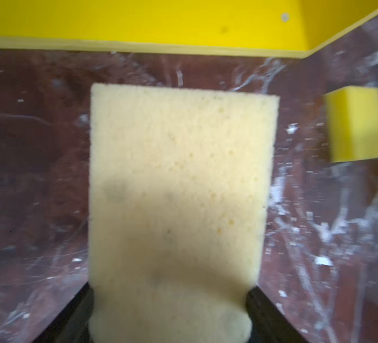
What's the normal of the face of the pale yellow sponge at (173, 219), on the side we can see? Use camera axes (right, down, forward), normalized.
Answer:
x=0.07, y=0.07, z=-1.00
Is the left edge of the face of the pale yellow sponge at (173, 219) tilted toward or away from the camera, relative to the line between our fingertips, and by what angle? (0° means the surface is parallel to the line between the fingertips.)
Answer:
2° away from the camera.
